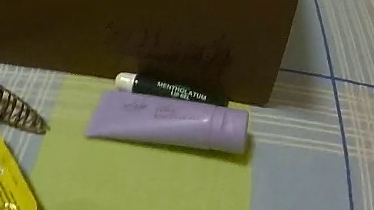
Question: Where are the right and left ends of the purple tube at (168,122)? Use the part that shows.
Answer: (247,135) and (88,111)

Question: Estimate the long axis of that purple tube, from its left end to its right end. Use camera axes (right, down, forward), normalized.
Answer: x=0.96, y=0.12, z=-0.25

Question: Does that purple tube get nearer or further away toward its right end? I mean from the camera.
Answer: Nearer.

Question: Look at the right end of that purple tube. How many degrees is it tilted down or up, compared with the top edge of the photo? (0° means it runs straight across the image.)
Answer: 8° down.

